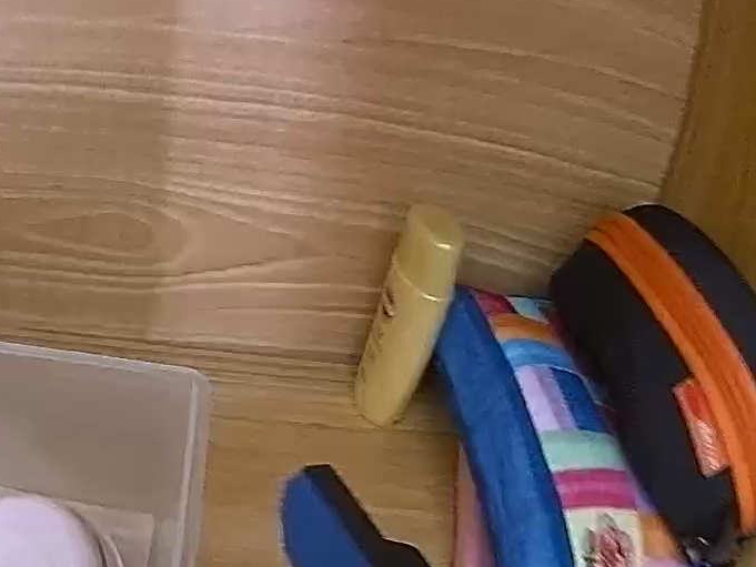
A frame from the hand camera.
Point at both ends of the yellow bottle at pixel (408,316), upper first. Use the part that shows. (437,208) and (373,422)
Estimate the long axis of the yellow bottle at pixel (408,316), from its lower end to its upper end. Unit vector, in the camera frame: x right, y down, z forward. [0.23, -0.85, -0.46]
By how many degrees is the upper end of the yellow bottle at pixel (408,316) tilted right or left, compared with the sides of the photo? right by 17°
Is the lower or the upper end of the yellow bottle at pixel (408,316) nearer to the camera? upper
